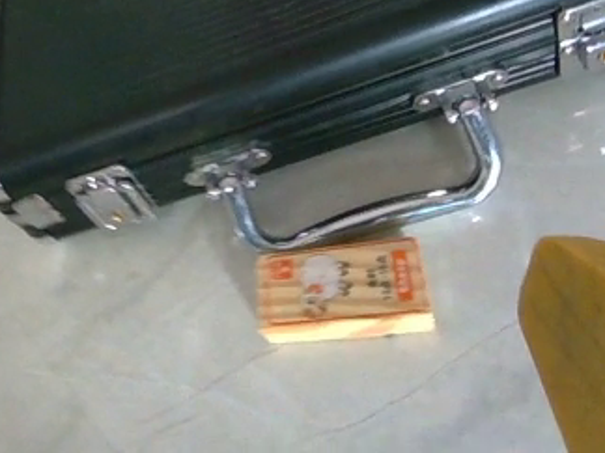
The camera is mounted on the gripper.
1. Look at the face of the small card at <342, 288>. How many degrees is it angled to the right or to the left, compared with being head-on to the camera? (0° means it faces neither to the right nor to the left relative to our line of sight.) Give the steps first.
Normal (right, down, forward): x=-0.25, y=-0.42, z=-0.87
Result: 13° left.
